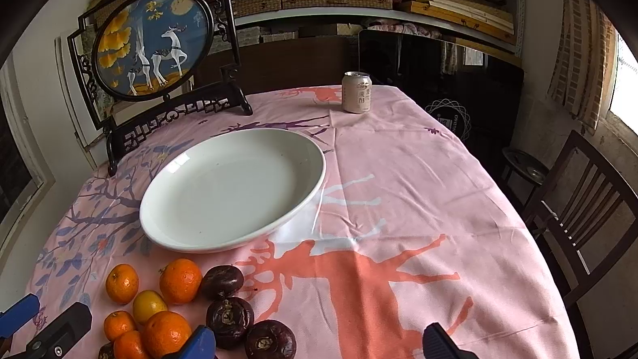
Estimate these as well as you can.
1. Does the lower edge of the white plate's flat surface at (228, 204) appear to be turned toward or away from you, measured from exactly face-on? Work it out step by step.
Normal (right, down, forward): (-0.02, -0.81, -0.59)
Result: Toward me
